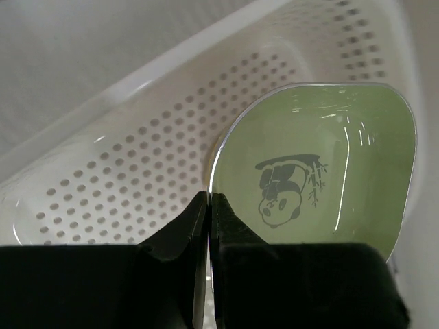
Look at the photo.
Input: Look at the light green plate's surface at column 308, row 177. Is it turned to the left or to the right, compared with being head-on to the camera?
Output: Right
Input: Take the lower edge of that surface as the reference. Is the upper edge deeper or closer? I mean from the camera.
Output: Closer
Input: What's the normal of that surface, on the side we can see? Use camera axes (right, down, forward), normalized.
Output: (0.13, 0.16, -0.98)
